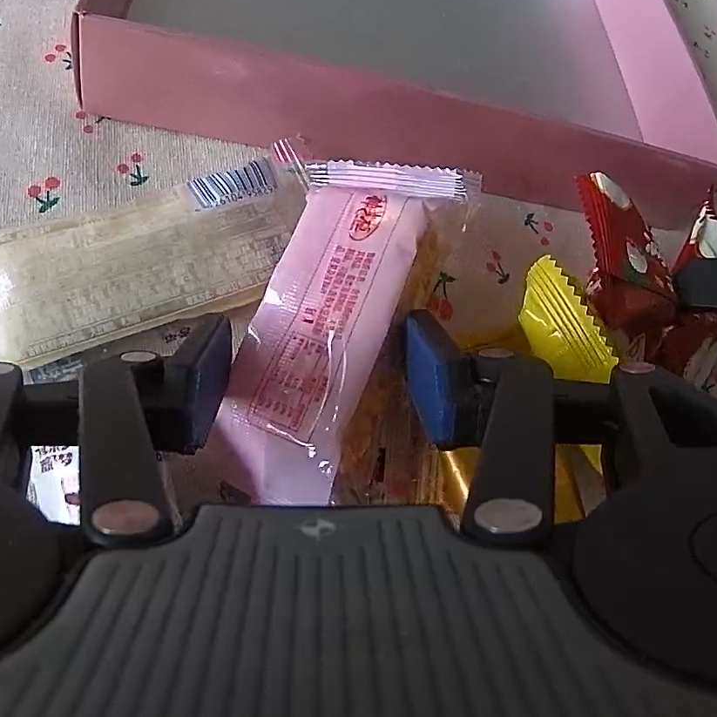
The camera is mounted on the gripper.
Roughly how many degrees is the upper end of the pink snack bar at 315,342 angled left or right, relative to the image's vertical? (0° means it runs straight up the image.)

21° right.

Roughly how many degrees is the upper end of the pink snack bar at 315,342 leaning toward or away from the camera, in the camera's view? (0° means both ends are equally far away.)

15° away from the camera.

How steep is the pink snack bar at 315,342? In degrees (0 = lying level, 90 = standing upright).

8°.

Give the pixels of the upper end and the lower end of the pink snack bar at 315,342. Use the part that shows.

377,181 and 252,500

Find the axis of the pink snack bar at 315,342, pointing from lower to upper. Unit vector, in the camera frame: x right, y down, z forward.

x=0.33, y=-0.91, z=0.24

